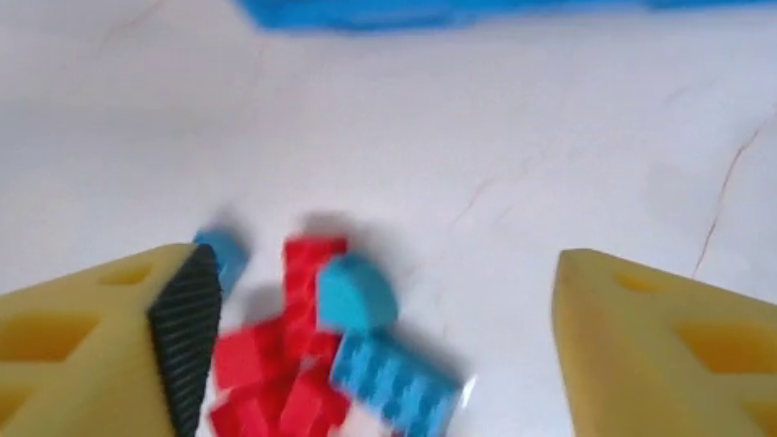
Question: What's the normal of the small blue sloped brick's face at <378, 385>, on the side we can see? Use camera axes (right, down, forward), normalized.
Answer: (-0.45, 0.06, -0.89)

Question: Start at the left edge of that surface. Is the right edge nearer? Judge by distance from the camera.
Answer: Yes

